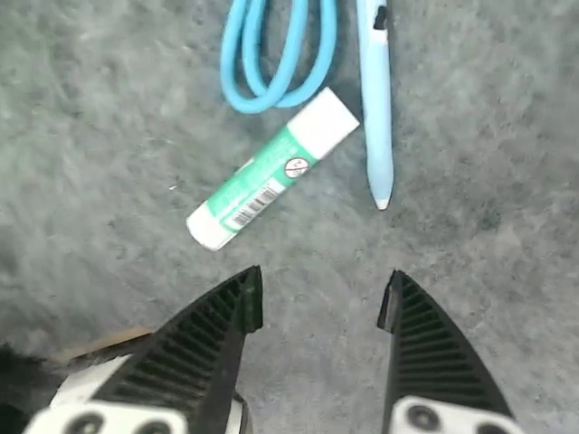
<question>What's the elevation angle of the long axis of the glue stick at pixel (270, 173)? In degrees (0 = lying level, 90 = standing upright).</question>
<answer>0°</answer>
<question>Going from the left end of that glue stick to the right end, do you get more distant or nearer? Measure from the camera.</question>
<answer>nearer</answer>
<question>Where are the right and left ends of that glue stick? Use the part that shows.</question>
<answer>(344, 106) and (196, 239)</answer>
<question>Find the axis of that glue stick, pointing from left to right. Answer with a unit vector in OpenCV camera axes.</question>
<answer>[0.74, -0.63, -0.26]</answer>
